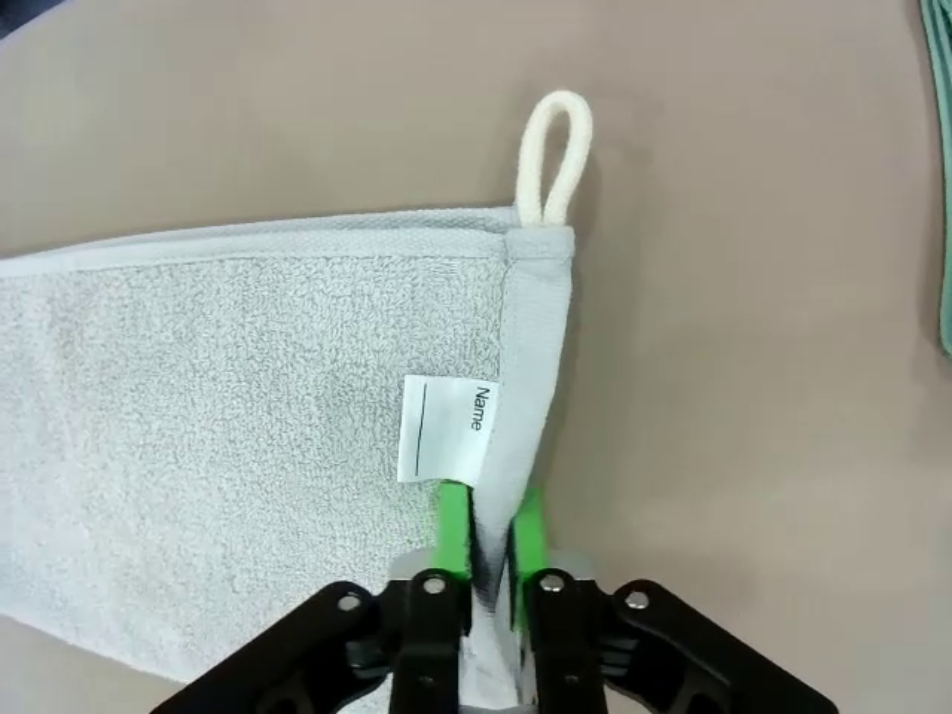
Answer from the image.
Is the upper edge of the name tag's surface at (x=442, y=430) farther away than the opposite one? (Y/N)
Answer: N
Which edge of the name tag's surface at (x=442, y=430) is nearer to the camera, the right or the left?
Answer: Right.
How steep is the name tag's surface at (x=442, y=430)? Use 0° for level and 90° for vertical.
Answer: 4°.
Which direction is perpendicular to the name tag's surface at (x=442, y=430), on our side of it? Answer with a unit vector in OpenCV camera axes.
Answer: x=-0.11, y=0.14, z=-0.98
